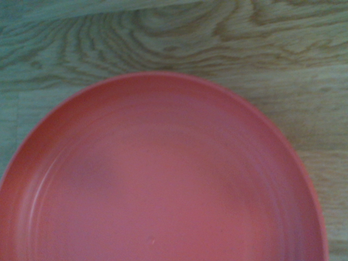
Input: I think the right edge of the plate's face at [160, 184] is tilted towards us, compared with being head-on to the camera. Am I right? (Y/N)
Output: Y
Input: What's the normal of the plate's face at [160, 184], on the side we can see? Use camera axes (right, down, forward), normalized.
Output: x=-0.18, y=-0.05, z=-0.98
